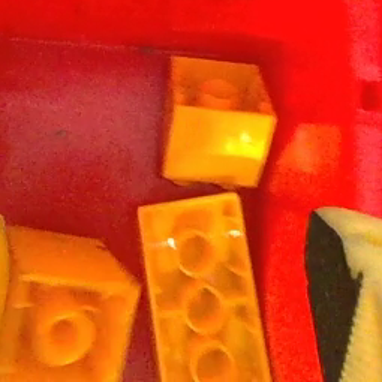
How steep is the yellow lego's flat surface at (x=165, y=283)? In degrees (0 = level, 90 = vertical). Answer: 3 degrees
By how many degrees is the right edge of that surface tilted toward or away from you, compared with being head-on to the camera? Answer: 6 degrees away from me
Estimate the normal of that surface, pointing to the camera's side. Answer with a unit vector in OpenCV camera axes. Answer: (0.15, -0.04, -0.99)
